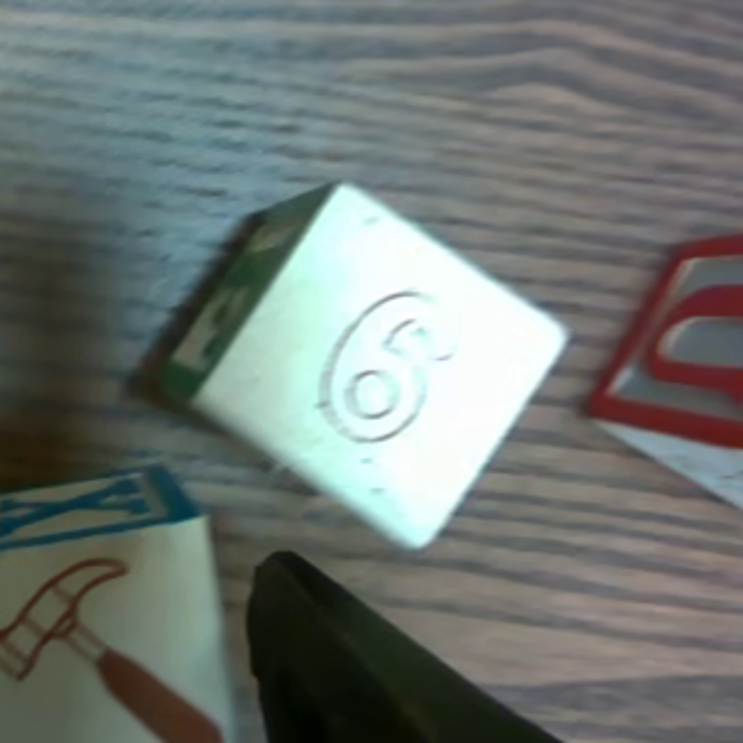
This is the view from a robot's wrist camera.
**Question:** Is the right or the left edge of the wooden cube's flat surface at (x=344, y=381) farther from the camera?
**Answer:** Right

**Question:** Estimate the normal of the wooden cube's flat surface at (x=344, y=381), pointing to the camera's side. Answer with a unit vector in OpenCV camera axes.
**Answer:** (0.35, 0.08, -0.93)

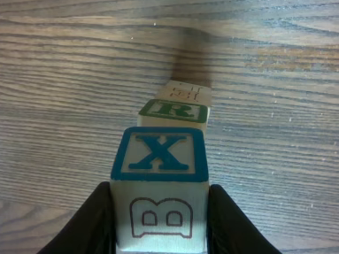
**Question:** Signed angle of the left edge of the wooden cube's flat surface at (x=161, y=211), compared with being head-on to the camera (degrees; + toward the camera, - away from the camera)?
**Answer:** -5

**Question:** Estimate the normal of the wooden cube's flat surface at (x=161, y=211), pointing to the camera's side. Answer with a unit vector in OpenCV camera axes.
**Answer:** (-0.04, 0.39, -0.92)

